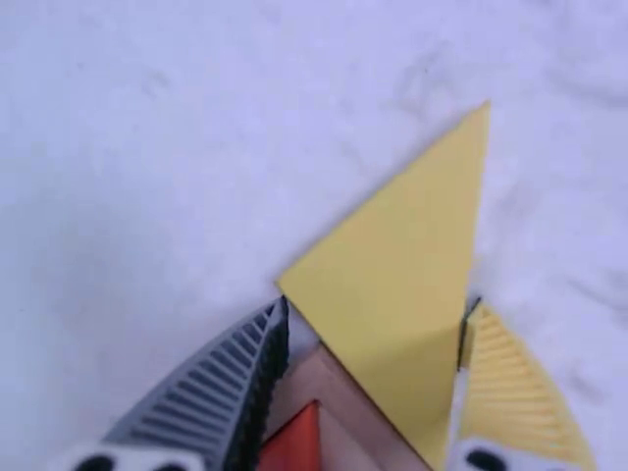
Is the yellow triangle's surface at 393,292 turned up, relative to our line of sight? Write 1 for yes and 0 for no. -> 0
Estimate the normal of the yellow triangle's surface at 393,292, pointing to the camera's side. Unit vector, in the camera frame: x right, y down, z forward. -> (-0.16, 0.10, -0.98)
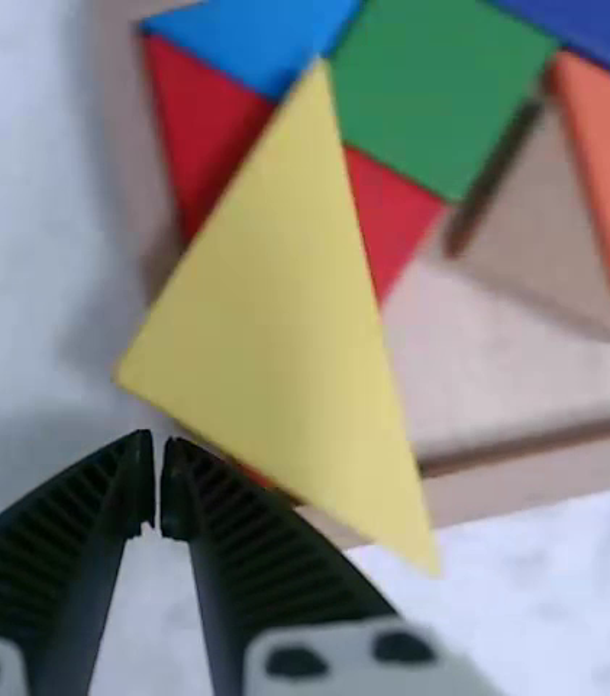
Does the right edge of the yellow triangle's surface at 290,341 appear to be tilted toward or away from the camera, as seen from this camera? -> away
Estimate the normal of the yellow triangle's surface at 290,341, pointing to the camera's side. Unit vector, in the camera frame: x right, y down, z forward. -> (0.17, -0.01, -0.99)
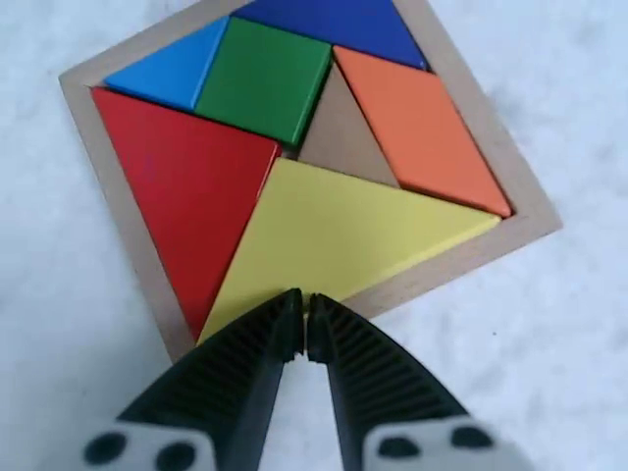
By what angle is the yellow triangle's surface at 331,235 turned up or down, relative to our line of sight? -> up by 7 deg
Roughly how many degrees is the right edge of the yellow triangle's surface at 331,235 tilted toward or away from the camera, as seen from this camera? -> toward by 5 deg
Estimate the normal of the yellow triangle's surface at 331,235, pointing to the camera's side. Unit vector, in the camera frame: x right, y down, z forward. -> (-0.12, -0.13, -0.98)
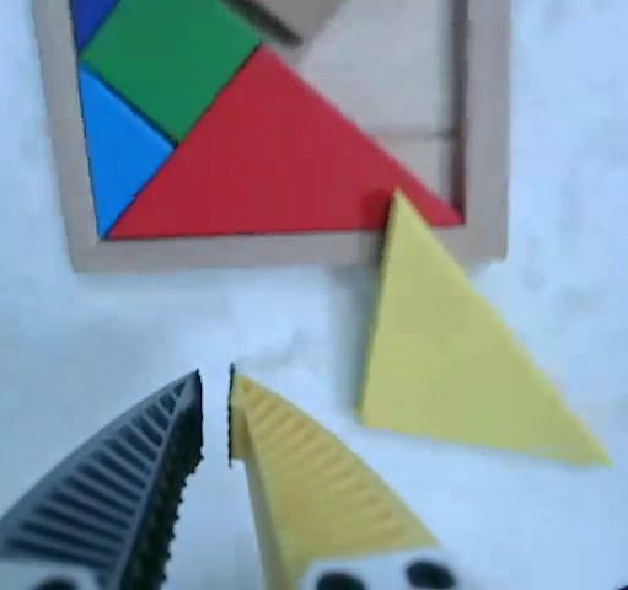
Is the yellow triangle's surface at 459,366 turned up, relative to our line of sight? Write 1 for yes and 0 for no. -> 0
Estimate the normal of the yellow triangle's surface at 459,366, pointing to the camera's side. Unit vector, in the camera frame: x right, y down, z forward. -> (-0.05, 0.23, -0.97)
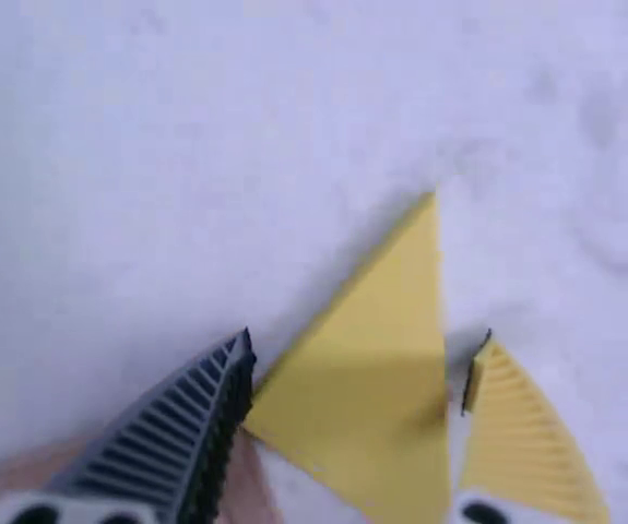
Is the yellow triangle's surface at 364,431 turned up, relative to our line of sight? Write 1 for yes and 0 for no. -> 0
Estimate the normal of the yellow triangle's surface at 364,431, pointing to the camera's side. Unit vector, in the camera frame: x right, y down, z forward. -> (0.00, 0.30, -0.95)
